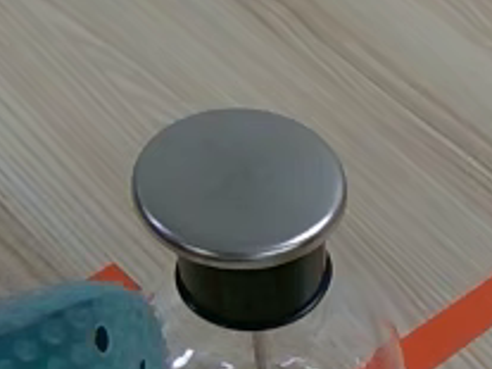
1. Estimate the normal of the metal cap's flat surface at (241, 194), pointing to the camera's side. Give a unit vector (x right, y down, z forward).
x=-0.04, y=-0.67, z=-0.74
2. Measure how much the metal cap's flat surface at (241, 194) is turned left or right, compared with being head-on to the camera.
4 degrees left
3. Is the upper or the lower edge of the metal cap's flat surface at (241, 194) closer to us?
lower
